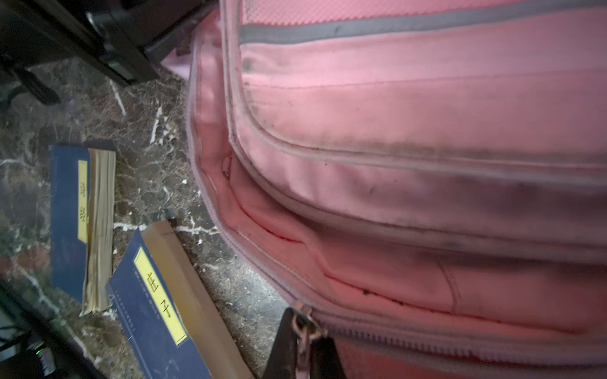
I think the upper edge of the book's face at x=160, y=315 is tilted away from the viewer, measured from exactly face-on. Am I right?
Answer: No.
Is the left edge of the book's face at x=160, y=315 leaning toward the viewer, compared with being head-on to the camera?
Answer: No.
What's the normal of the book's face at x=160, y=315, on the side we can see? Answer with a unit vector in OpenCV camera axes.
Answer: [-0.46, 0.13, -0.88]
